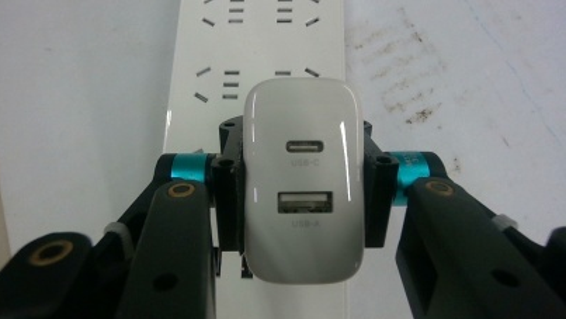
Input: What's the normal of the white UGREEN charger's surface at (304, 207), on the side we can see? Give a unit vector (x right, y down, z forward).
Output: x=0.01, y=-0.08, z=-1.00
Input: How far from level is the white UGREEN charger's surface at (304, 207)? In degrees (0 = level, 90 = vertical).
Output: 7°.
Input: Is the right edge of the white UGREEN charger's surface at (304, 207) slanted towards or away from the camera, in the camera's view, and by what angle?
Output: 4° away.
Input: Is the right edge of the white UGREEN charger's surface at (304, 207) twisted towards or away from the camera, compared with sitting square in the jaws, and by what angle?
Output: 3° towards.
